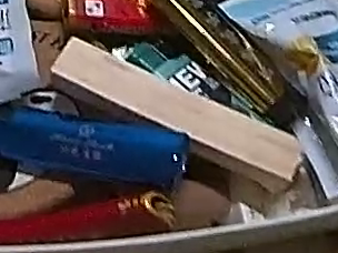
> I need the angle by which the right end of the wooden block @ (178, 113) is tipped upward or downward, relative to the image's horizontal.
down by 25 degrees
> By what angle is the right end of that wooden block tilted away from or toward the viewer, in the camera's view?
toward by 4 degrees
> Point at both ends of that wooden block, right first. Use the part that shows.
(299, 168) and (58, 54)
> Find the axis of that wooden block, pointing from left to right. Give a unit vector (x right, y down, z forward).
[0.89, 0.44, -0.08]
